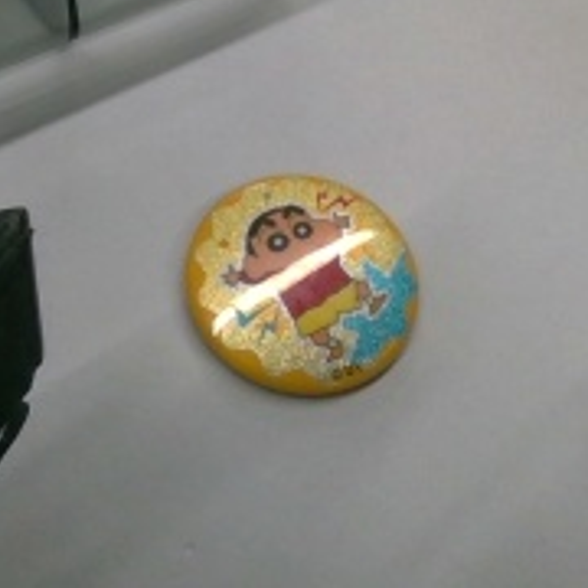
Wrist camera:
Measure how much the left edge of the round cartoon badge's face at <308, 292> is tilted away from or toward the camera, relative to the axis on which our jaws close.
Toward by 7°
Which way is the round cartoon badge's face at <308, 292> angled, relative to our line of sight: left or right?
Right
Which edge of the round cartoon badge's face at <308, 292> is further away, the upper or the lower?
Upper
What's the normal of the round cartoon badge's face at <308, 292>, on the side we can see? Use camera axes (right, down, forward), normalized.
x=0.15, y=-0.39, z=-0.91
